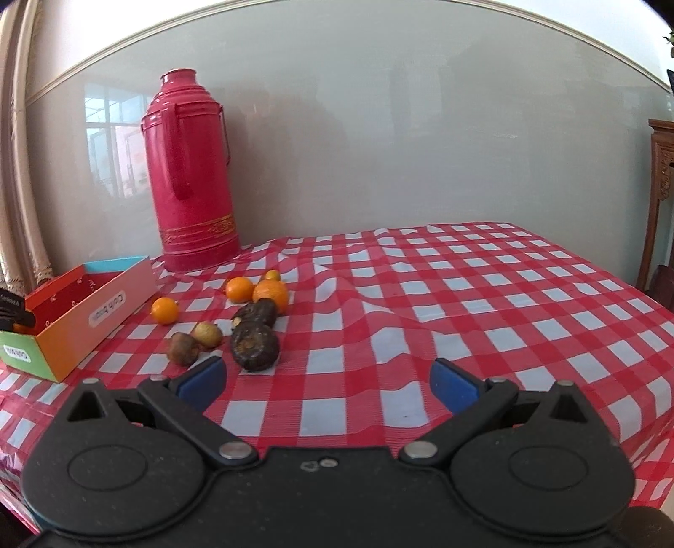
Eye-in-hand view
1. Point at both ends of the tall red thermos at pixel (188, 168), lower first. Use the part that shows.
(206, 268) and (179, 68)
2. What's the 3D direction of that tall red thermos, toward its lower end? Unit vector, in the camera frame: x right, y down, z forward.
x=0.07, y=0.92, z=0.38
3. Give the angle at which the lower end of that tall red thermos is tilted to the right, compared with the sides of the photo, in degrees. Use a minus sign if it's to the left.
8
